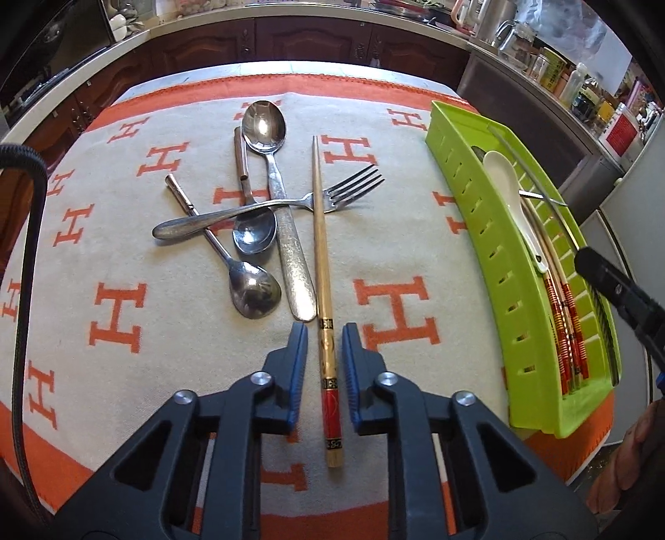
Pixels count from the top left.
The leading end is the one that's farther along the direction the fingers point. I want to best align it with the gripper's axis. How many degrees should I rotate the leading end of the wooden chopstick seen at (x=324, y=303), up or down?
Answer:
turn it 45 degrees down
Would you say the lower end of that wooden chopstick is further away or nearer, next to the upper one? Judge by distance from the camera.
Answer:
nearer
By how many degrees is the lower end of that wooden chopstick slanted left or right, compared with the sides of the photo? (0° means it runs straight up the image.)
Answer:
3 degrees right
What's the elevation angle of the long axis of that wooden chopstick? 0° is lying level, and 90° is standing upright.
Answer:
1 degree
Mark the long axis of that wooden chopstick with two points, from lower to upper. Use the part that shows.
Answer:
(x=334, y=467) and (x=315, y=136)
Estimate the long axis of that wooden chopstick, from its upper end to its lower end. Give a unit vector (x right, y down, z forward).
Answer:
x=0.07, y=0.89, z=-0.45
